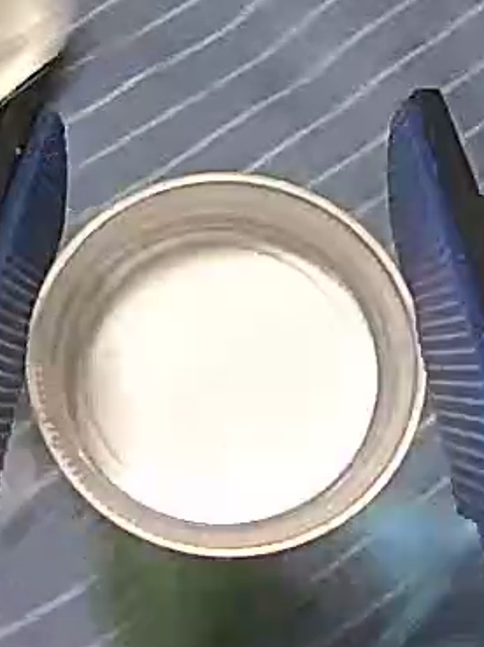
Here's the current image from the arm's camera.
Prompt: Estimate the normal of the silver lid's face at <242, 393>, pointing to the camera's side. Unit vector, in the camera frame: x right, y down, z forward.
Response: (-0.04, -0.10, -0.99)

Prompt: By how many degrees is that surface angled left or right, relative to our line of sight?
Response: 2 degrees left

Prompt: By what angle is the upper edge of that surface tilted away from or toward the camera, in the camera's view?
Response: 2 degrees away from the camera

